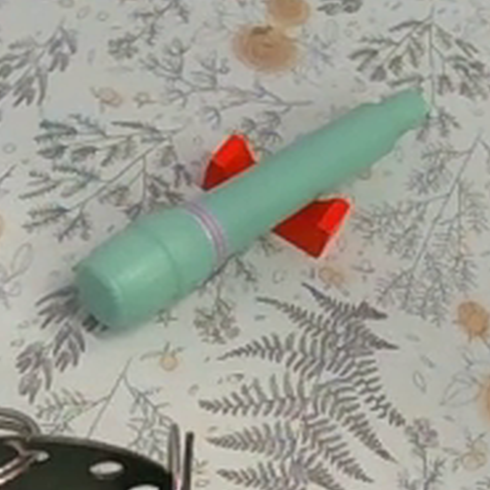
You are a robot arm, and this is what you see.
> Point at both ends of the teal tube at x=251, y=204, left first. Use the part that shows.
x=84, y=307 and x=424, y=98
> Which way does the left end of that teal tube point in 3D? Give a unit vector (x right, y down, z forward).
(-0.69, 0.44, -0.57)
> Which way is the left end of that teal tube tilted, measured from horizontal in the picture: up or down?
down
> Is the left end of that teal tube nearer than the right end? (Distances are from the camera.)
yep
